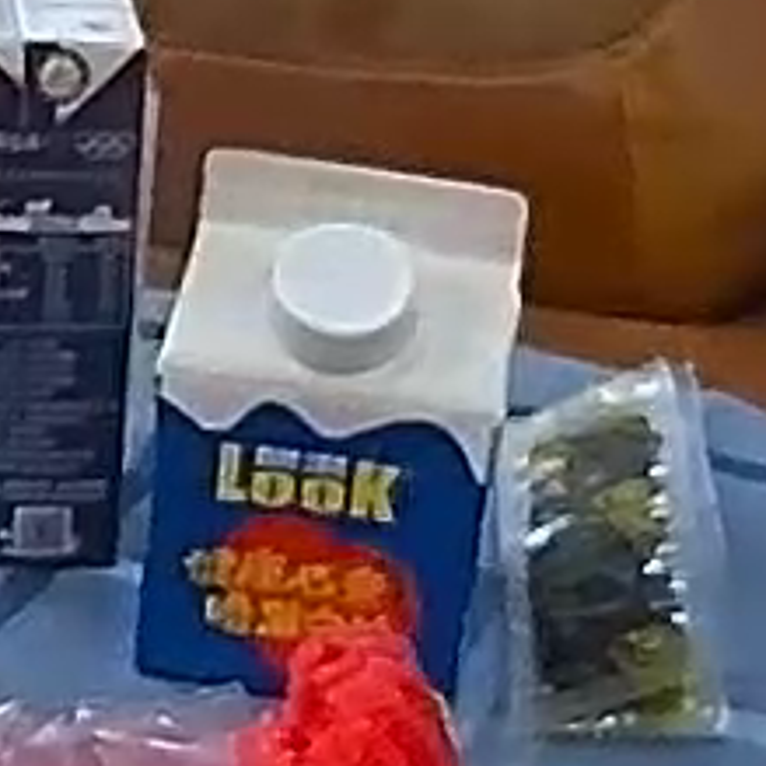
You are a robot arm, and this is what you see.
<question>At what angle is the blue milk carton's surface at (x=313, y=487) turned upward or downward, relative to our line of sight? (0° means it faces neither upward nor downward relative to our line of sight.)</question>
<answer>27° down</answer>
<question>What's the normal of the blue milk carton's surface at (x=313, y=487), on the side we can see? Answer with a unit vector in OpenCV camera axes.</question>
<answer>[-0.07, 0.41, -0.91]</answer>
